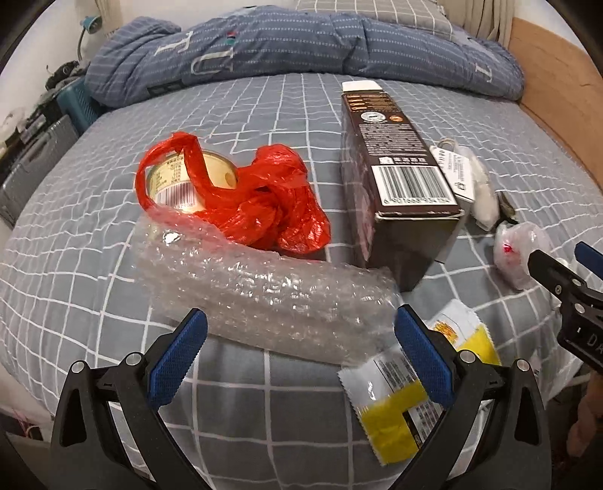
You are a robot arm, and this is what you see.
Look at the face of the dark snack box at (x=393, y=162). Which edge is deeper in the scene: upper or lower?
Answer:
upper
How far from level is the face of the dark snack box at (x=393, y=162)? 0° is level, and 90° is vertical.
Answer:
8 deg
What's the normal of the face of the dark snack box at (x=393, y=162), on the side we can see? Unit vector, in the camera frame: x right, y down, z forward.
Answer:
x=-0.16, y=-0.55, z=-0.82
